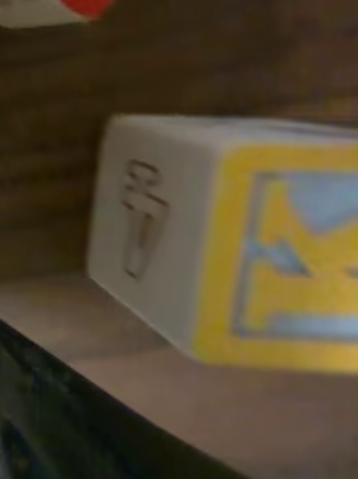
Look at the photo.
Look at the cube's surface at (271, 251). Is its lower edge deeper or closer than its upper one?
deeper
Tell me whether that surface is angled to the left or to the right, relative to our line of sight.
to the right
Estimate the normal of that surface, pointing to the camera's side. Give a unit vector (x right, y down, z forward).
[0.49, 0.27, -0.83]
